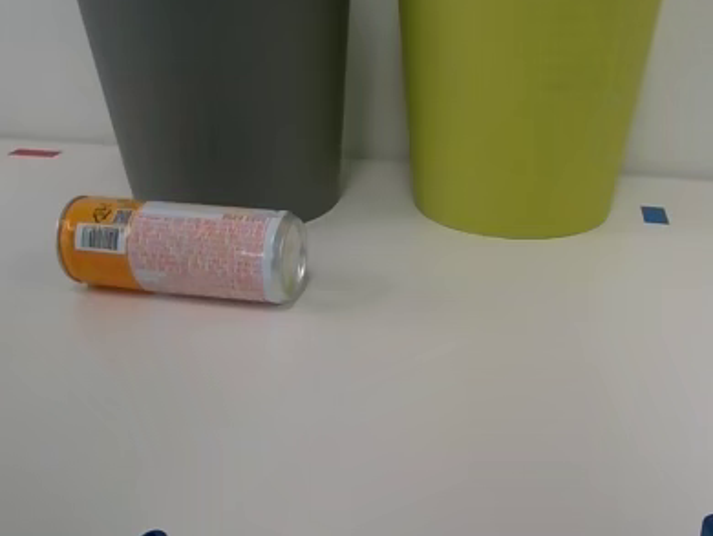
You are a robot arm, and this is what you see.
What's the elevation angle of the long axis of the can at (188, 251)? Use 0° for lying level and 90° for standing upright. 1°
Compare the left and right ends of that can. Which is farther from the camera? left
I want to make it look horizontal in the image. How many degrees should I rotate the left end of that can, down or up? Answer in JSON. {"turn": "down", "degrees": 6}
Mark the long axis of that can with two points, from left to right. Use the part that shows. (56, 237) and (306, 264)
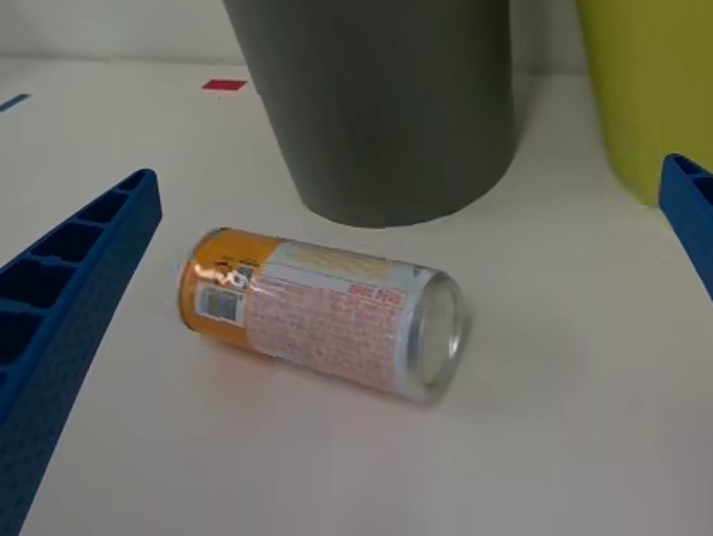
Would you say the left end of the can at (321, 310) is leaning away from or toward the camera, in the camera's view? away
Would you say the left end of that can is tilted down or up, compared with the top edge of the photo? up
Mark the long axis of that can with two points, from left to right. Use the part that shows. (183, 270) and (461, 349)
